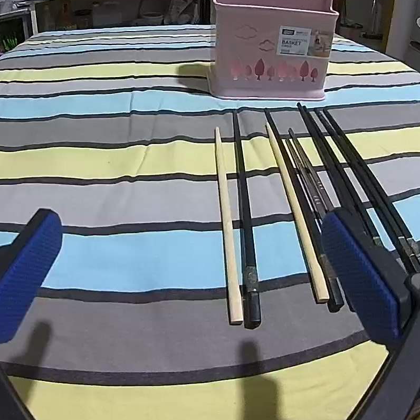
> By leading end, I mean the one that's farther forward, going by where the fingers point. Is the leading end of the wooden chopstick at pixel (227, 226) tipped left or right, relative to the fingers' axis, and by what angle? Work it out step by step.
Ends: upper (216, 126); lower (235, 324)
Axis, lower to upper (right, down, forward): (-0.04, -0.72, 0.69)
Fingers: (-0.07, -0.52, 0.85)
Result: right by 1°
